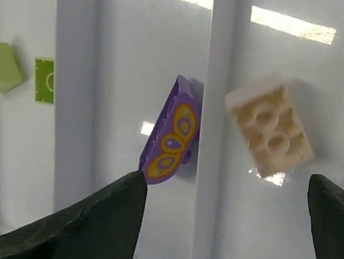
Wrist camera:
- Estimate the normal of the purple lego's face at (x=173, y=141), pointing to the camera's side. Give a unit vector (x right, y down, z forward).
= x=-0.01, y=0.36, z=-0.93
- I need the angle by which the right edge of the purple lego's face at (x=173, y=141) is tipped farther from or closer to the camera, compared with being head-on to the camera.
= 0°
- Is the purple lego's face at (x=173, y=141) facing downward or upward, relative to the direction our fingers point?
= upward
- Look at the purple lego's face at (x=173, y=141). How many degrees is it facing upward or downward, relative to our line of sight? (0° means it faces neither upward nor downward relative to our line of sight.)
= downward by 23°
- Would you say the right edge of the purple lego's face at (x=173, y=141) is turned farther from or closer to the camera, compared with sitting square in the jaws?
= farther from the camera
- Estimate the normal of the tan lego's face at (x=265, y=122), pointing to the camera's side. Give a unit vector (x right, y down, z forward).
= x=-0.47, y=0.14, z=-0.87
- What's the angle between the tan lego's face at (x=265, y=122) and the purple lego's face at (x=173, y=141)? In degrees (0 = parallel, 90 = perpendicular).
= 29°
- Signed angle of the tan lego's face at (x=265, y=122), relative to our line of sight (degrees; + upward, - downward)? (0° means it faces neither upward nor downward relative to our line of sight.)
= -7
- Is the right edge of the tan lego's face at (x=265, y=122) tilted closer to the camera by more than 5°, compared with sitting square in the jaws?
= yes
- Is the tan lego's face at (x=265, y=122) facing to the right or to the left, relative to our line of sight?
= to the left
